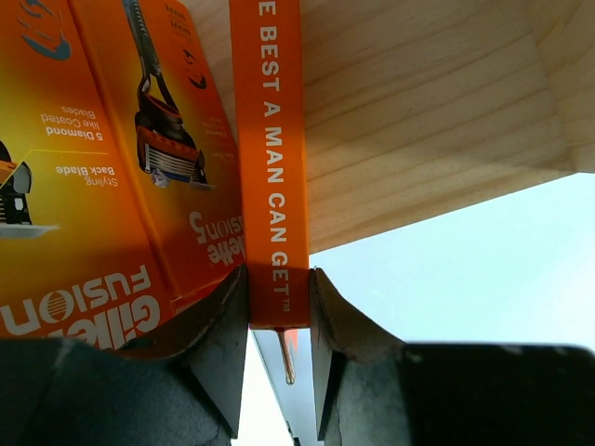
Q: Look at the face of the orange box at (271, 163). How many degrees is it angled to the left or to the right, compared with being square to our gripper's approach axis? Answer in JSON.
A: {"direction": "left", "degrees": 2}
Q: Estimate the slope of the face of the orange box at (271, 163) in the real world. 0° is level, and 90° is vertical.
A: 73°.
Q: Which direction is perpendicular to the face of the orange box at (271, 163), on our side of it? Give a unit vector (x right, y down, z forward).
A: x=-0.04, y=0.14, z=-0.99
